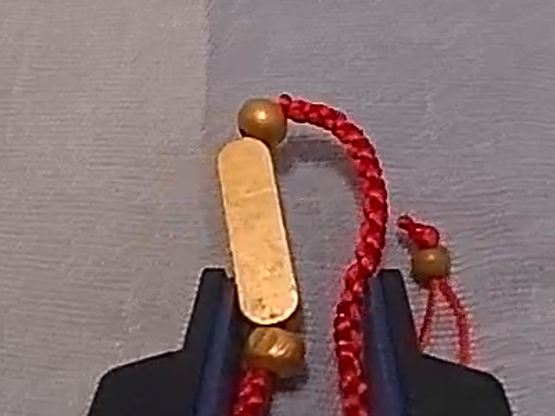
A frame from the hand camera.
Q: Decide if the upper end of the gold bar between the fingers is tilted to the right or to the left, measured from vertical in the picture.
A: Left.
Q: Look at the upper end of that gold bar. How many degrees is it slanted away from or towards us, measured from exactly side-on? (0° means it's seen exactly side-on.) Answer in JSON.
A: {"direction": "away", "degrees": 27}
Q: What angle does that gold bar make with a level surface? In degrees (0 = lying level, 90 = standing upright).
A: 0 degrees.
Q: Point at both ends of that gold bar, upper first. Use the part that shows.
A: (x=239, y=136) and (x=274, y=325)
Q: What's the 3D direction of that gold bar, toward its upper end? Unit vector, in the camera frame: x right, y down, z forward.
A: (-0.17, -0.87, 0.46)
